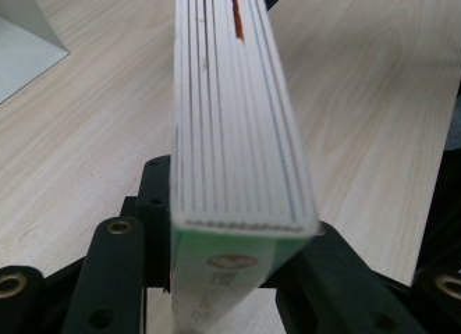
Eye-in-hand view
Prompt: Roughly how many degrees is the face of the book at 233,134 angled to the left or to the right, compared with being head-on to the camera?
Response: Right by 13°.

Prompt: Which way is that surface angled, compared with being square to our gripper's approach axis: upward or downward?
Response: Up.

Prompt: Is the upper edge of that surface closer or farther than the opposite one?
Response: Farther.

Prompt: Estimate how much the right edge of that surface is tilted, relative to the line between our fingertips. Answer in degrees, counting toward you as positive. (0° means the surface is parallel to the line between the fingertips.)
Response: -2

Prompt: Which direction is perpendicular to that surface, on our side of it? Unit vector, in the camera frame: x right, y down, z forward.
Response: [0.19, -0.46, -0.86]

